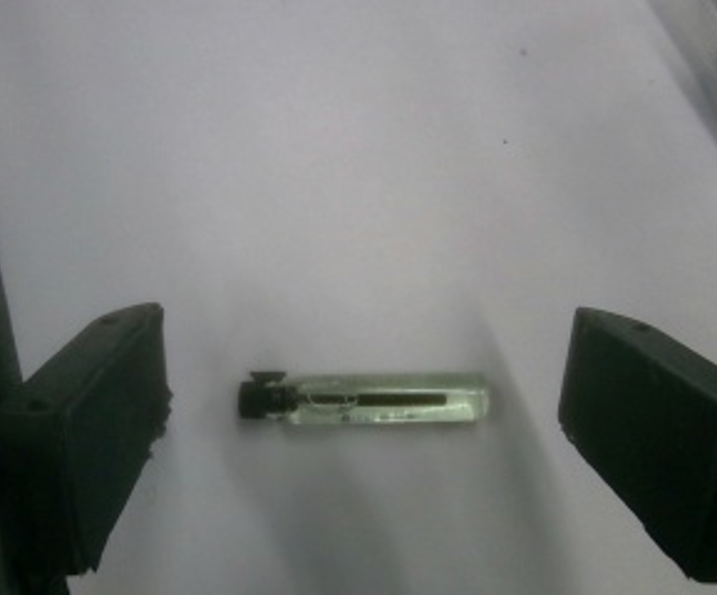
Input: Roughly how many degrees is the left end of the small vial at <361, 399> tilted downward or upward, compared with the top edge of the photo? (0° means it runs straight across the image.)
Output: 0°
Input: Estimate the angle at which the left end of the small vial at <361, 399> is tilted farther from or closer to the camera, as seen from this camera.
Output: 6° closer
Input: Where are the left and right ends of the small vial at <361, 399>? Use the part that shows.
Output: <239, 398> and <488, 399>
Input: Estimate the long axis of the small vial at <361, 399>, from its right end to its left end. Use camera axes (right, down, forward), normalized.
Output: x=-1.00, y=0.00, z=-0.09
